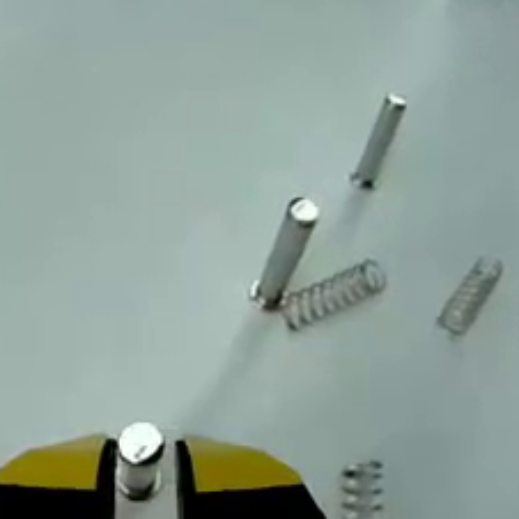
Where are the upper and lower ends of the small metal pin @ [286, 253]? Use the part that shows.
[308, 199] and [262, 306]
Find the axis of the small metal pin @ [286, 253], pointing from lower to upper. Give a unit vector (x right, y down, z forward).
[0.22, -0.59, -0.78]
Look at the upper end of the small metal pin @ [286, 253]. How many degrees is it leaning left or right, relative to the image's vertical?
right by 23°
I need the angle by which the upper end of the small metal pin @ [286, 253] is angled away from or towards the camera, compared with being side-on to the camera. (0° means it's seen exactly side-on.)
towards the camera by 50°
